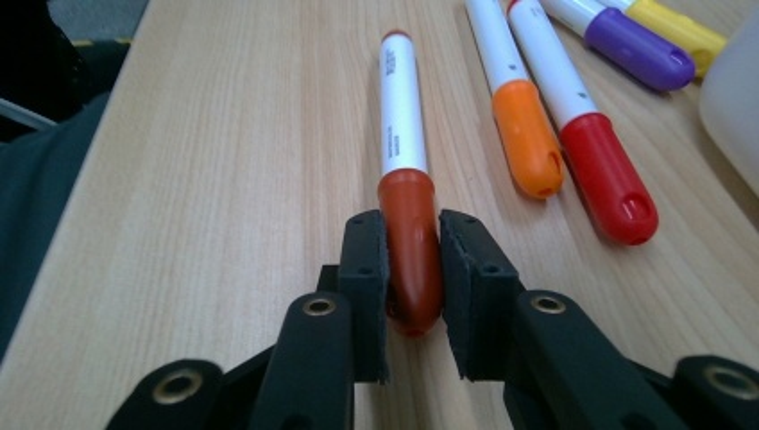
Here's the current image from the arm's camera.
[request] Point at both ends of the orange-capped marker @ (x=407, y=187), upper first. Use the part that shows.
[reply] (x=392, y=31) and (x=421, y=335)
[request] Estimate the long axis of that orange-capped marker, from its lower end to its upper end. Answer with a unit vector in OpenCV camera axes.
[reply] (-0.04, -0.84, 0.54)
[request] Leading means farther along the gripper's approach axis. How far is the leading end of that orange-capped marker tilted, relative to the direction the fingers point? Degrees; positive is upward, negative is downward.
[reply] 39
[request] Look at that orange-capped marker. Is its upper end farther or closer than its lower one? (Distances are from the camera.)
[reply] farther
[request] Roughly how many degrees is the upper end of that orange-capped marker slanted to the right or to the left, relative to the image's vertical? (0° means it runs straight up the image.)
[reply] left by 6°
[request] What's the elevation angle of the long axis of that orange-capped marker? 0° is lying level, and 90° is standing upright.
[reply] 1°
